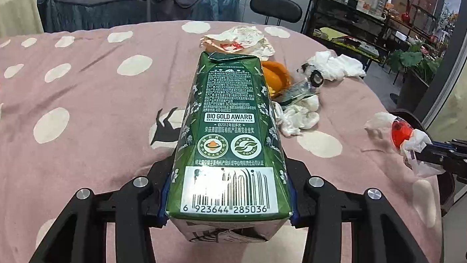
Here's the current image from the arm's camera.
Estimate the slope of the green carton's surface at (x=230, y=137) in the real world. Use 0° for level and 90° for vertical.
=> 2°.
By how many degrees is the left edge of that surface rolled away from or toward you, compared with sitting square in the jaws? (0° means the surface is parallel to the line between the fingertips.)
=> Toward me by 4°.
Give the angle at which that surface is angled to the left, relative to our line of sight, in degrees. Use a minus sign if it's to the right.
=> -6
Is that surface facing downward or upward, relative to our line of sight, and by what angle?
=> Upward by 38°.
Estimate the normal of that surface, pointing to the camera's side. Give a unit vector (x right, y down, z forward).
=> [0.09, -0.64, -0.76]
